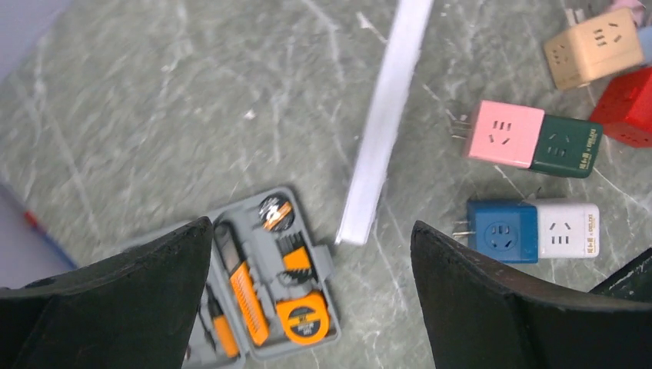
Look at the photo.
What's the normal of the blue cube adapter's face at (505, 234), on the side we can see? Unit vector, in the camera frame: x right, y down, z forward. x=-0.24, y=0.06, z=-0.97
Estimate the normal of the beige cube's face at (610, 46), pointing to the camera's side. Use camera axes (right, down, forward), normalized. x=-0.12, y=0.06, z=-0.99
